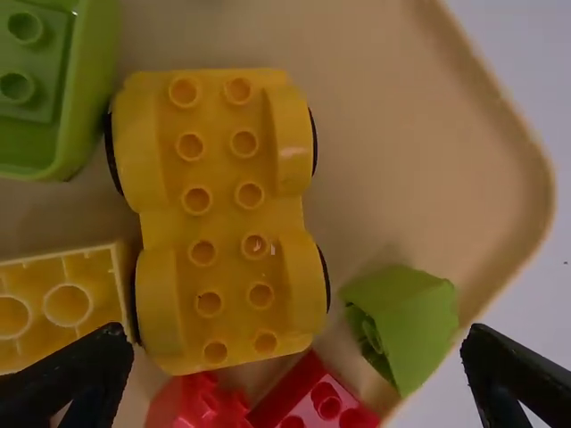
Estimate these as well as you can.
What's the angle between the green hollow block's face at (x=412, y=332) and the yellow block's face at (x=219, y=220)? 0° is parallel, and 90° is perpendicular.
3 degrees
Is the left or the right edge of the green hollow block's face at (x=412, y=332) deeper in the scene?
Right
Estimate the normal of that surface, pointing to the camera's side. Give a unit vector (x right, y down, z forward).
(0.17, 0.00, -0.99)
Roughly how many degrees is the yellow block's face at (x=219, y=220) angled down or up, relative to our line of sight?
Down by 3 degrees
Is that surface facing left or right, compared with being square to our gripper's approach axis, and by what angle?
Right by 15 degrees
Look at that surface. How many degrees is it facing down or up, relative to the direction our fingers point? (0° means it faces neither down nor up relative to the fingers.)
Up by 23 degrees
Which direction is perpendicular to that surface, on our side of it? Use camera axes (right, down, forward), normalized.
(0.21, 0.04, -0.98)
